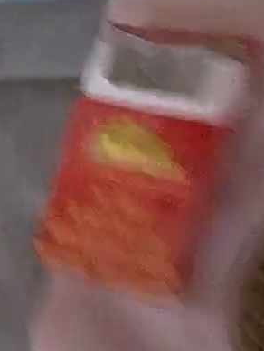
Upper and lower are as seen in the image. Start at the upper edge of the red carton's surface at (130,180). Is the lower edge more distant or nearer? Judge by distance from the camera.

nearer

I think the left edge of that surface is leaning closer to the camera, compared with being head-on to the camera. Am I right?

no

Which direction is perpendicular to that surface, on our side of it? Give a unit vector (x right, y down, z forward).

(-0.39, -0.17, -0.91)

